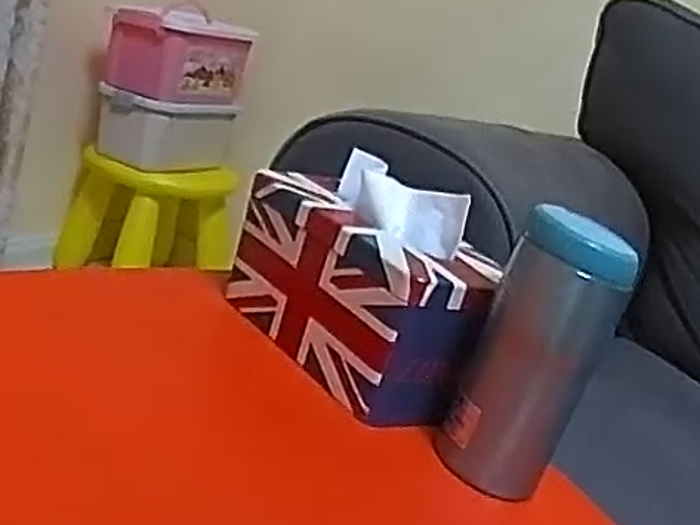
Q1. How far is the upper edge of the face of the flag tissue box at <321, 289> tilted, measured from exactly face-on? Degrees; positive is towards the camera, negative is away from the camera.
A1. -1

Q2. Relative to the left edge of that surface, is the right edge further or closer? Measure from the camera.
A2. closer

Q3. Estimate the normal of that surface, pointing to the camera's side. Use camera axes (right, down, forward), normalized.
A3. [-0.74, -0.03, -0.67]

